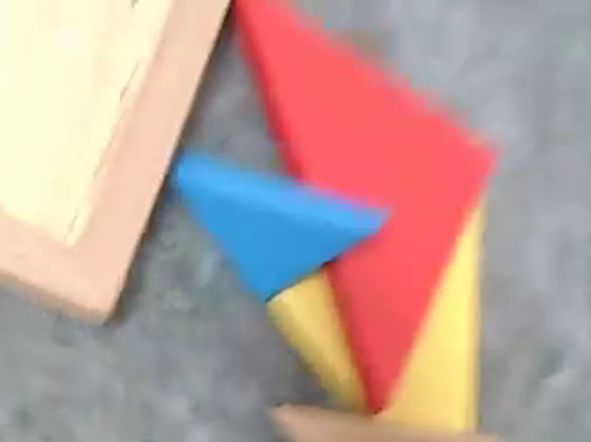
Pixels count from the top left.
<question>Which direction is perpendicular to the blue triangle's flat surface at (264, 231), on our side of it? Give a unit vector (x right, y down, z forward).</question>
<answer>(-0.43, 0.43, -0.79)</answer>
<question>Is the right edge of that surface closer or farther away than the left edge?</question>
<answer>closer</answer>
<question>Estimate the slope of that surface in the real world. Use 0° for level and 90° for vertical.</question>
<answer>68°</answer>
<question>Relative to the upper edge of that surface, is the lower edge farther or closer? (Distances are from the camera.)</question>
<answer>farther</answer>
